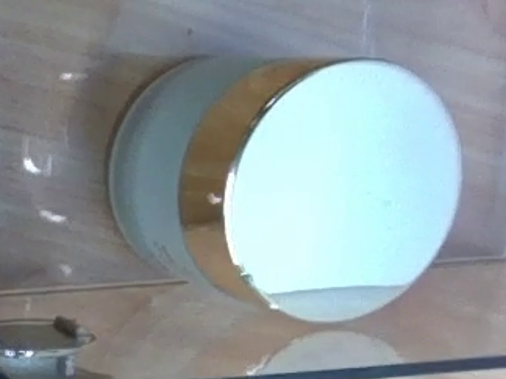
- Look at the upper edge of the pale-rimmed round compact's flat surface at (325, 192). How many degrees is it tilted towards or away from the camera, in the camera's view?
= towards by 8°
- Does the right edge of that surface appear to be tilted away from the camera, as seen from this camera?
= yep
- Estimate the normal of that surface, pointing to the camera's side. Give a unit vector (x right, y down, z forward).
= [0.58, 0.11, -0.81]
